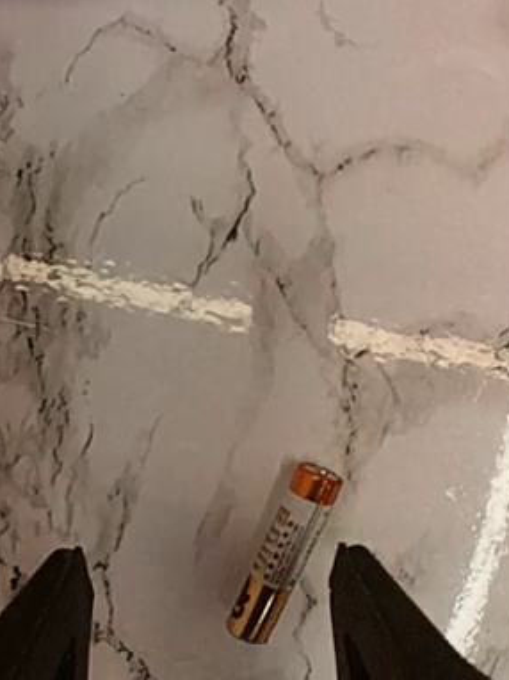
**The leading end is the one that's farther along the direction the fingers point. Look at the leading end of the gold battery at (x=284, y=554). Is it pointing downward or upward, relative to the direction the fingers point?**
up

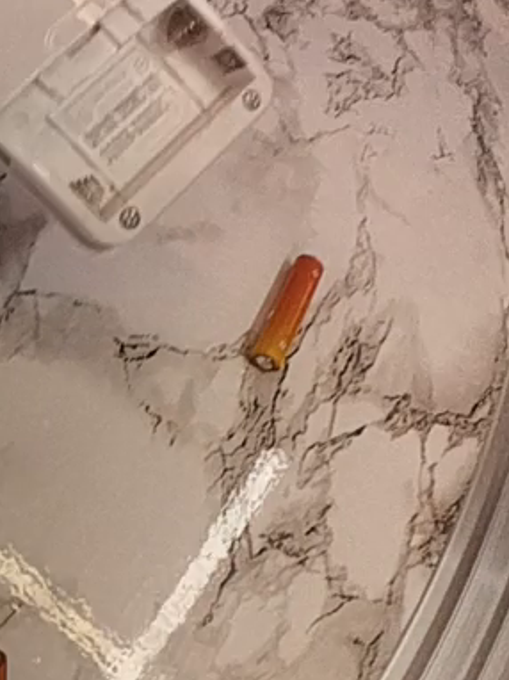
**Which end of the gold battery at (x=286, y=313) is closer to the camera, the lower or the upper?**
lower

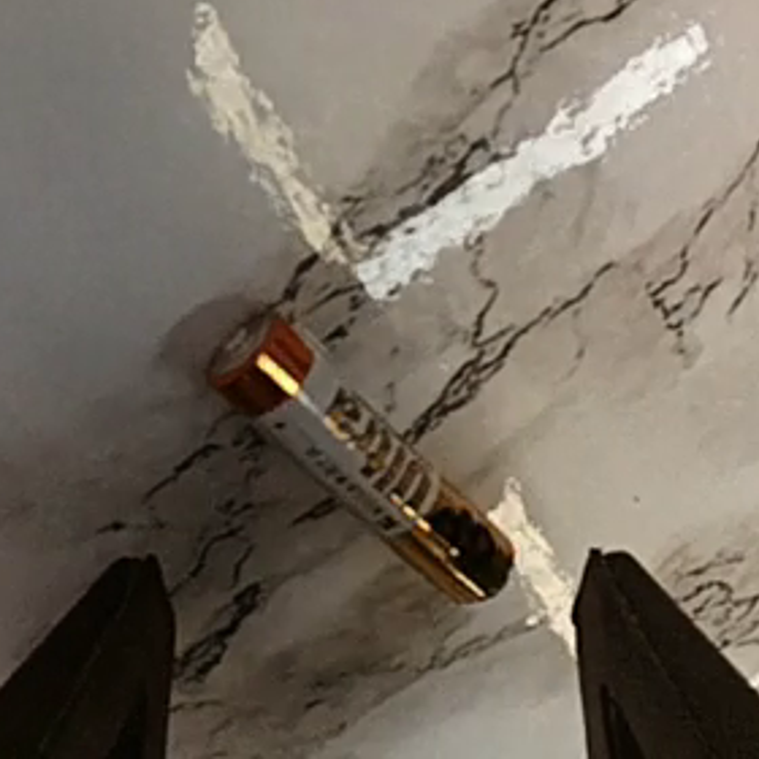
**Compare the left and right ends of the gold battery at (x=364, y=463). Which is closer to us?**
left

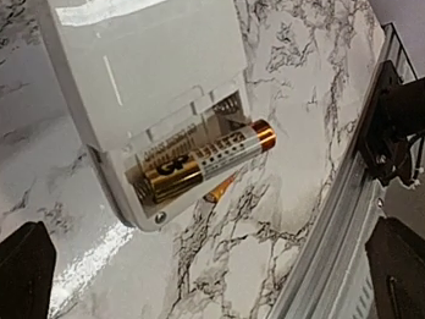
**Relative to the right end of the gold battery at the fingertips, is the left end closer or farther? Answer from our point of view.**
closer

